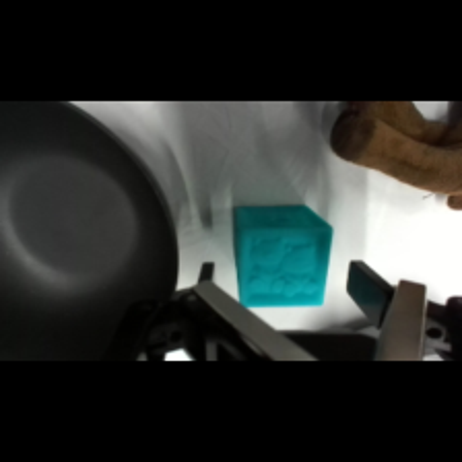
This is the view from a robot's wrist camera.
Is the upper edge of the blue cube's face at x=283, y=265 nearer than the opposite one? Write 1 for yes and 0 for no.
1
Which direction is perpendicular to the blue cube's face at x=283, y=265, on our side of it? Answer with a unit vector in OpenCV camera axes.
x=0.04, y=0.31, z=-0.95
